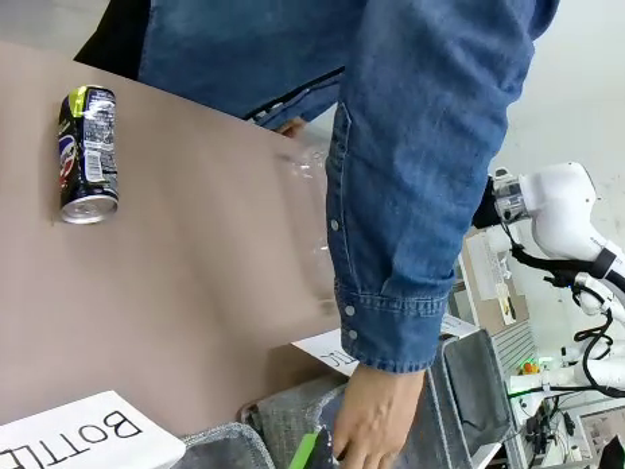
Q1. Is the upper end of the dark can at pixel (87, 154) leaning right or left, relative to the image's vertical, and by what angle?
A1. left by 2 degrees

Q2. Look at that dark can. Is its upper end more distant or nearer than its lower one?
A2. more distant

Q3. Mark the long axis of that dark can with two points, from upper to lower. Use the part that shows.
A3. (87, 85) and (91, 223)

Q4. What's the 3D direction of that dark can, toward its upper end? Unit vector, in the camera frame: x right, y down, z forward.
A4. [-0.20, -0.96, 0.21]

